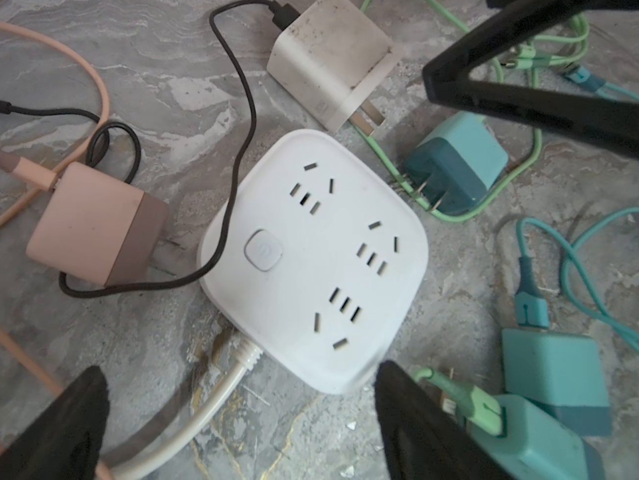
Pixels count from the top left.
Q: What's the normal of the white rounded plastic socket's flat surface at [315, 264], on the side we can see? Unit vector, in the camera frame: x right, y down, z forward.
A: [0.42, -0.12, -0.90]
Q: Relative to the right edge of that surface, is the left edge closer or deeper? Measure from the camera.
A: closer
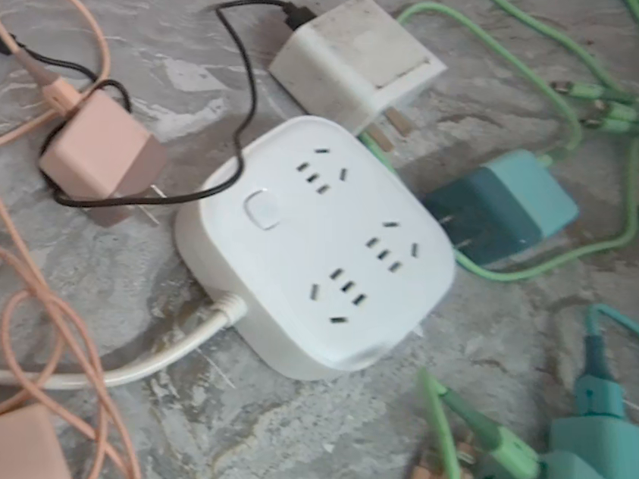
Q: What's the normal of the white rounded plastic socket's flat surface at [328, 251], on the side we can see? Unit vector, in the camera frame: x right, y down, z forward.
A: [0.59, -0.37, -0.72]
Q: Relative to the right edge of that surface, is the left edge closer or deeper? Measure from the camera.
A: closer
